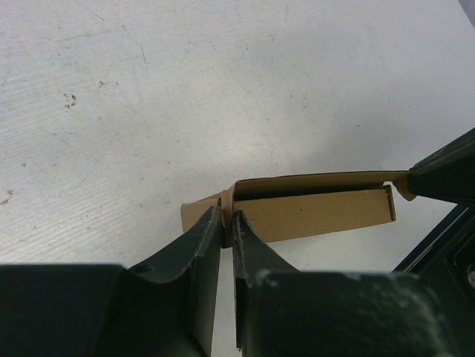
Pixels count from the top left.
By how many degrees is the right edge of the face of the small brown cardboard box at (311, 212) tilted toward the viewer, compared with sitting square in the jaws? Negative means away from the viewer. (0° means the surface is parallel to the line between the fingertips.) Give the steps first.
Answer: Normal (right, down, forward): (0.37, -0.11, -0.92)
Line between the fingertips: (1.00, 0.01, -0.01)
Result: -22
